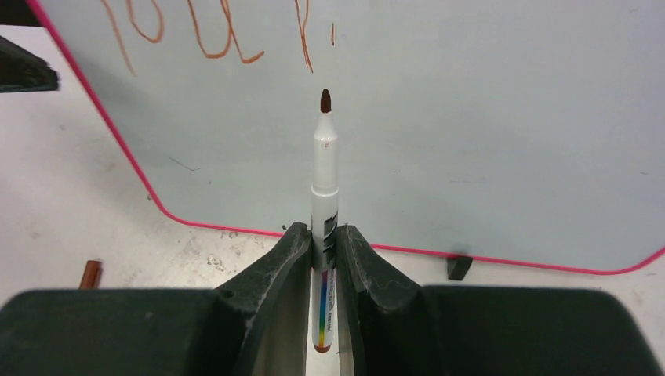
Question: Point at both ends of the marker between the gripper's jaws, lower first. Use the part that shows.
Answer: (x=322, y=352) and (x=326, y=88)

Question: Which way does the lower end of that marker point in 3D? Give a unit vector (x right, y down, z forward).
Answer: [-0.02, 0.90, 0.42]

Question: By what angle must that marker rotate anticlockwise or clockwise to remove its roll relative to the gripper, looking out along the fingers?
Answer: Turn it anticlockwise by 1 deg.

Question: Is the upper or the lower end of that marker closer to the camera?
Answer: Upper.

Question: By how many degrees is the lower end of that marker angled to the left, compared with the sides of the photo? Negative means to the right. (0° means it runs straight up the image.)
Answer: 1

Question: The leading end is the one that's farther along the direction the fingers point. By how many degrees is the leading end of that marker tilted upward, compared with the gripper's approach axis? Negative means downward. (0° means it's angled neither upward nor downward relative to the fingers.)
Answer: 65

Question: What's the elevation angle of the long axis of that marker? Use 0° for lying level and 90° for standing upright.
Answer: 36 deg.

